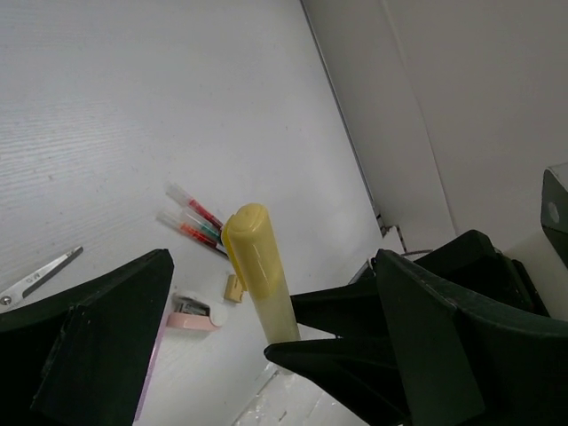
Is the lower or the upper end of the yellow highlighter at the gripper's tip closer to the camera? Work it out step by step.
Ends: upper (238,207); lower (288,343)
Axis, lower to upper (right, down, forward): x=-0.21, y=-0.78, z=-0.60
Result: The upper end.
